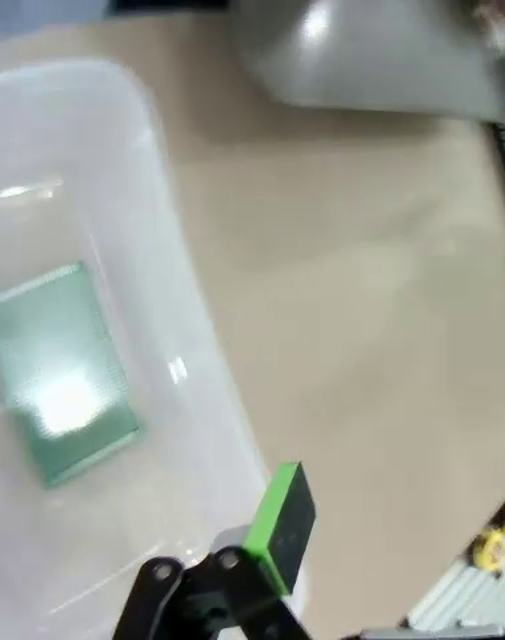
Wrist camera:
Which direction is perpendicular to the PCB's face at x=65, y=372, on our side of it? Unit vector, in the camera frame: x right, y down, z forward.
x=0.45, y=-0.10, z=-0.89
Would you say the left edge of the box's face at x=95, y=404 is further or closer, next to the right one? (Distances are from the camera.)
closer
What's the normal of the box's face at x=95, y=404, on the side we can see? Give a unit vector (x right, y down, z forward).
x=0.46, y=-0.10, z=-0.88
